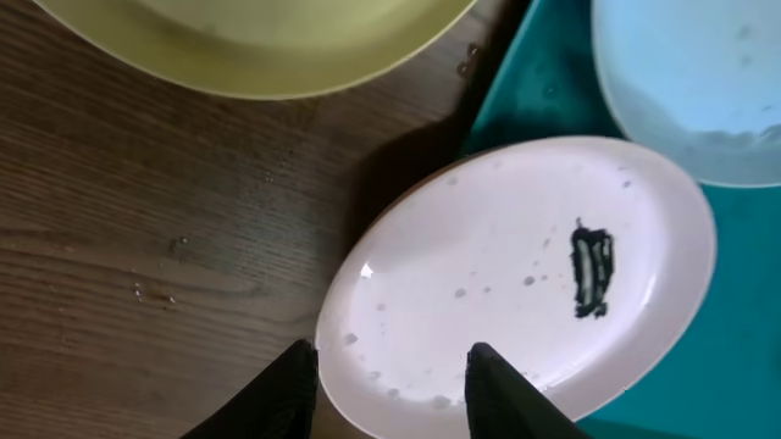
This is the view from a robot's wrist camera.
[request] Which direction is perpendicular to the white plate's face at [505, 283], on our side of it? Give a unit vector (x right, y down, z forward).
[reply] [0.14, 0.47, -0.87]
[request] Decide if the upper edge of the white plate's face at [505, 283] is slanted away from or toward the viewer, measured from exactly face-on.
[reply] Toward the viewer.
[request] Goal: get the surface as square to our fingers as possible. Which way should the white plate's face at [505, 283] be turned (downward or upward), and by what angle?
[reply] Turn it 2° upward.
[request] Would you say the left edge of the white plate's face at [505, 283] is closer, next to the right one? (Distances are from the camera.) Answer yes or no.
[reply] Yes.
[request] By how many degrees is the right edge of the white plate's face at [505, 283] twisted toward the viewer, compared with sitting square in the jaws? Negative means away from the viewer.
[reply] -8
